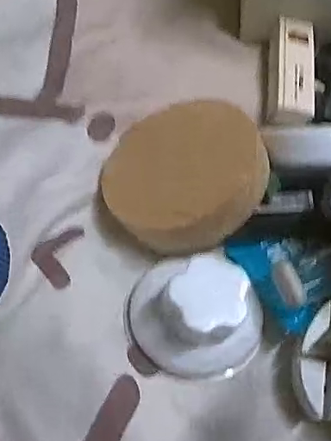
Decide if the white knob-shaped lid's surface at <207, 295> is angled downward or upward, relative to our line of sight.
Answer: Upward.
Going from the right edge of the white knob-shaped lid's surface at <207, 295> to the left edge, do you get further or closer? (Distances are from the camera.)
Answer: Closer.
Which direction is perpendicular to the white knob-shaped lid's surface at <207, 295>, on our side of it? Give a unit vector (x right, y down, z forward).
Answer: [0.09, -0.35, -0.93]
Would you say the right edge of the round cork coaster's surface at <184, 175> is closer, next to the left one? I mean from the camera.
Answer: Yes.
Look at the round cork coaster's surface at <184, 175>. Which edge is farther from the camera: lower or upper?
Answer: The upper edge.
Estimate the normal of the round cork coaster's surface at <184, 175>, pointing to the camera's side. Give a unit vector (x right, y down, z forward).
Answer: [-0.40, -0.54, -0.74]
